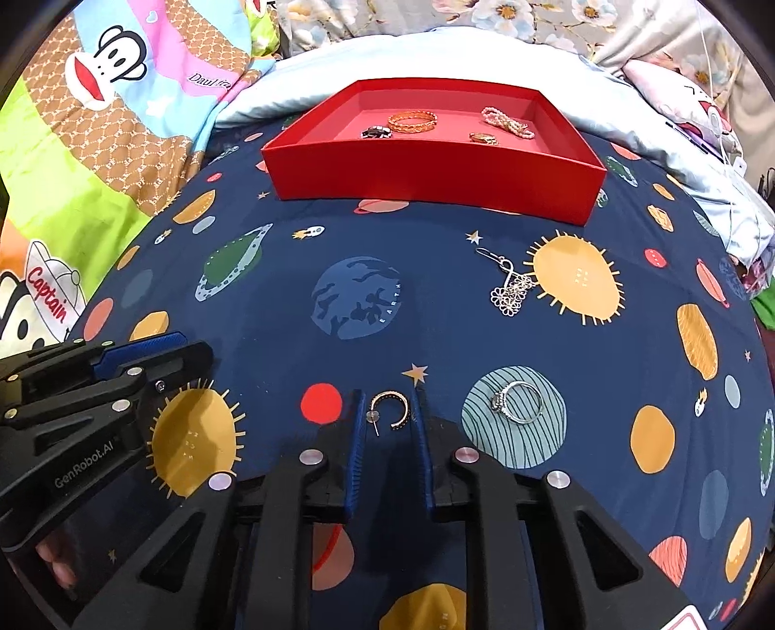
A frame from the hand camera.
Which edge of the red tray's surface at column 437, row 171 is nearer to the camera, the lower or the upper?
upper

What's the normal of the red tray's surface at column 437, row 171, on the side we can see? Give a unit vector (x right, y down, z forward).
x=-0.21, y=0.83, z=-0.52

